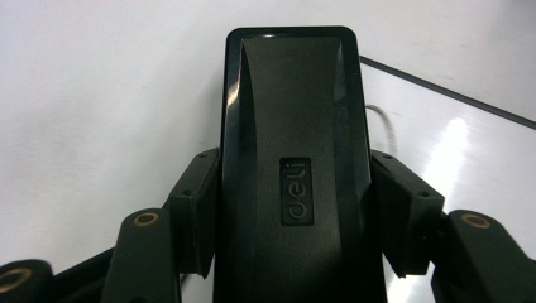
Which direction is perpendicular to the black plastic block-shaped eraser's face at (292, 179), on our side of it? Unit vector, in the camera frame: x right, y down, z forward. (0.00, -0.27, -0.96)
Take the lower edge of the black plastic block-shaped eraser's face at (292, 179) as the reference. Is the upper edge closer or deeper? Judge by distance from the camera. deeper
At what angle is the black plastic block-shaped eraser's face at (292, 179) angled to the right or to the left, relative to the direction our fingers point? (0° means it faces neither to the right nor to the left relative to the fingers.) 0°
